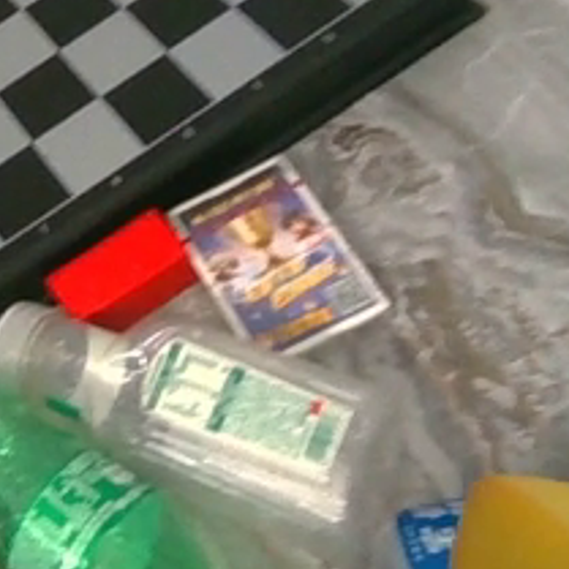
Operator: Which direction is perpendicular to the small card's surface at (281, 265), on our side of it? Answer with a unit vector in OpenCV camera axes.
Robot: [-0.09, -0.44, -0.89]
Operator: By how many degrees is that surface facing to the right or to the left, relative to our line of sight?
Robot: 6 degrees left
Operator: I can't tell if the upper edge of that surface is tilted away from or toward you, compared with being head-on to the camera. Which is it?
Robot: away
